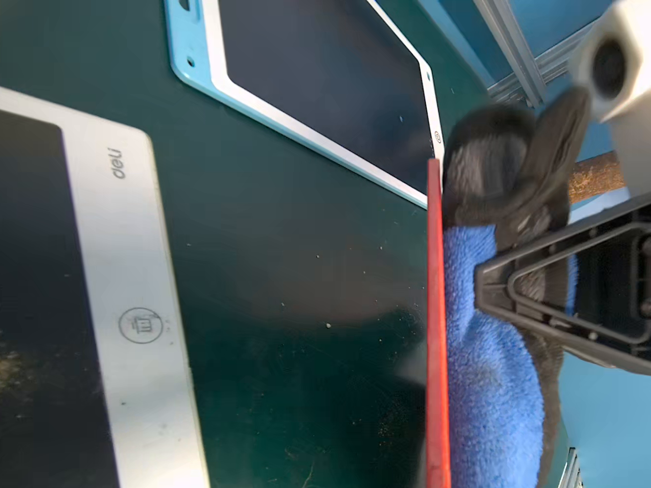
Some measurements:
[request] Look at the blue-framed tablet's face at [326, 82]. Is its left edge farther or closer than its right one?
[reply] closer
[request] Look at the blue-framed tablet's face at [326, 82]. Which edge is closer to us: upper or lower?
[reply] lower
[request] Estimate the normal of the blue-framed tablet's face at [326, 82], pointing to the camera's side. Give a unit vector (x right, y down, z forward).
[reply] [0.63, -0.30, -0.71]
